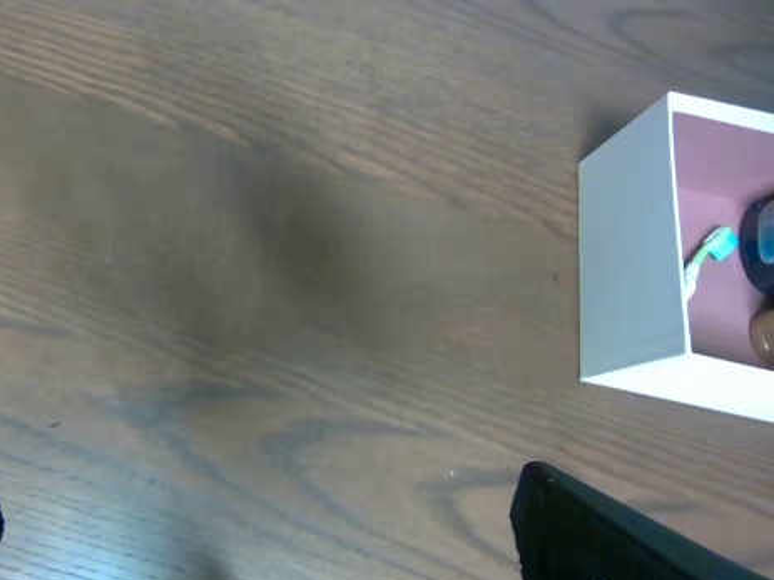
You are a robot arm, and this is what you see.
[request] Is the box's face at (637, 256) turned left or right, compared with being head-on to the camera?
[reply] Left
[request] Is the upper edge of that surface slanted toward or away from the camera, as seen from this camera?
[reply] Away from the camera
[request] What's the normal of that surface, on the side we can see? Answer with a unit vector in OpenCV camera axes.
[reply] x=-0.94, y=-0.21, z=-0.27
